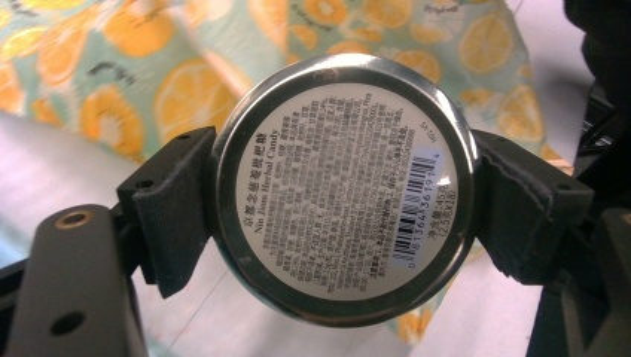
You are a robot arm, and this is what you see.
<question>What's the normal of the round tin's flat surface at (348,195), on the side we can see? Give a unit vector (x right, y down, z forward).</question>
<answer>x=0.02, y=0.10, z=-0.99</answer>
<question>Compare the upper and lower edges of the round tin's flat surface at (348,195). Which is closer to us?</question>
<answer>Upper</answer>
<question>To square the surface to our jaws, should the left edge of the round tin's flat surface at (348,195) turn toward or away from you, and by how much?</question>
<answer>Turn it away from me by 1 degree</answer>
